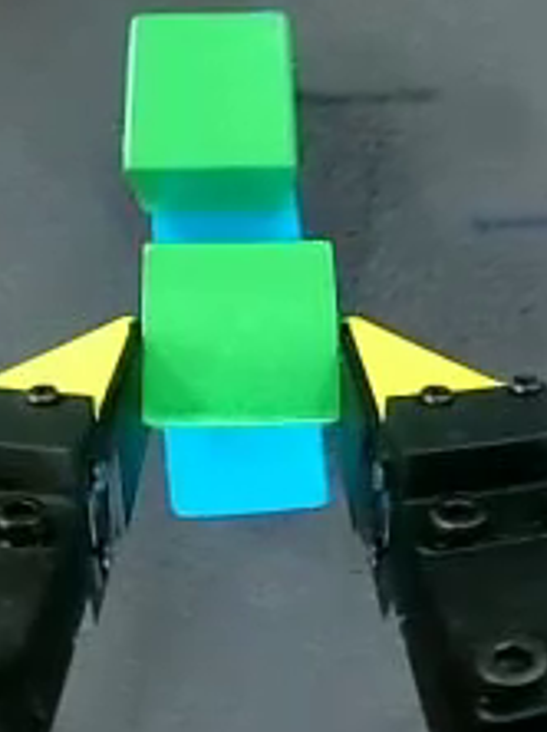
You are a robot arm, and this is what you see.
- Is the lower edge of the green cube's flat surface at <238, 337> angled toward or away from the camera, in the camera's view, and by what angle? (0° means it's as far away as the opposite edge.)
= Toward the camera by 5 degrees.
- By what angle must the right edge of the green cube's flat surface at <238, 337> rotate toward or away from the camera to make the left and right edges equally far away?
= 0 degrees.
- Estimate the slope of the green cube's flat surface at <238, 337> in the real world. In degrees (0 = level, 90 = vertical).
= 2 degrees.
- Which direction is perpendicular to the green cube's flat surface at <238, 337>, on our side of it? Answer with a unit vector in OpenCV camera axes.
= (0.05, -0.05, -1.00)
